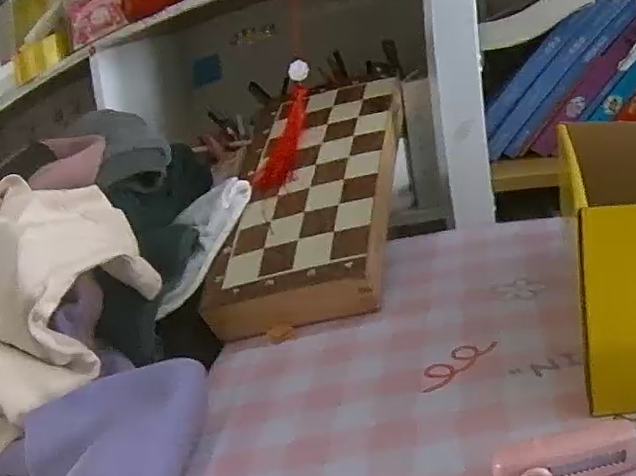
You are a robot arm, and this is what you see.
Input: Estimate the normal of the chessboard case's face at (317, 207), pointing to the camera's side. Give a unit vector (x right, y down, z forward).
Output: [-0.33, -0.68, -0.65]
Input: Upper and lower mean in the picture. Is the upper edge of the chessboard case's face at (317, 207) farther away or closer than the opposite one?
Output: farther away
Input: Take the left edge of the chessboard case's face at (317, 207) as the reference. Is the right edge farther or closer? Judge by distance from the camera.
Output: closer
